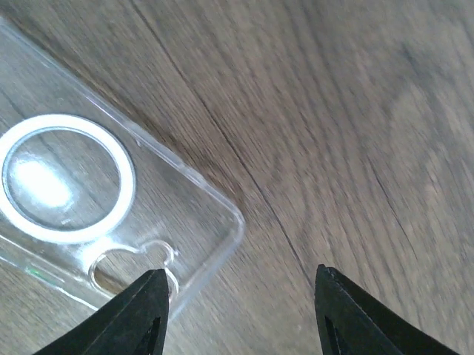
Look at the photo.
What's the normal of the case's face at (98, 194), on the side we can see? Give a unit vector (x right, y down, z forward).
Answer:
[0.20, 0.23, -0.95]
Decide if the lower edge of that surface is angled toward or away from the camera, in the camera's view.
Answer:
away from the camera
